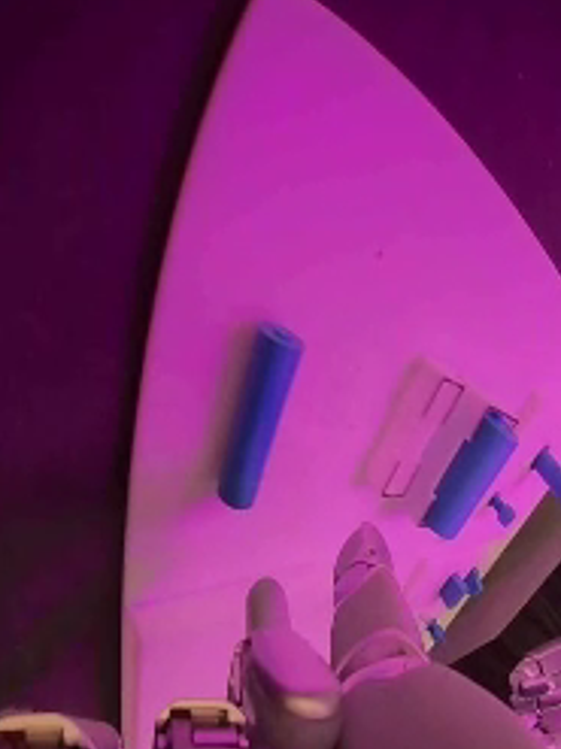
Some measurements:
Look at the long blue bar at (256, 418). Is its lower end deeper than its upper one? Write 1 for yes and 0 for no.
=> 1
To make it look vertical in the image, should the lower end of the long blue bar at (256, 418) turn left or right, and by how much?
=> Turn it right by 17 degrees
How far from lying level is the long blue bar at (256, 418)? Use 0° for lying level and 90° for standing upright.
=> 1 degree
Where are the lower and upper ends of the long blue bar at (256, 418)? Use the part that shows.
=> (231, 507) and (285, 328)
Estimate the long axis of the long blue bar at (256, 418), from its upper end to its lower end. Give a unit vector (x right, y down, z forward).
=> x=-0.35, y=0.88, z=0.33
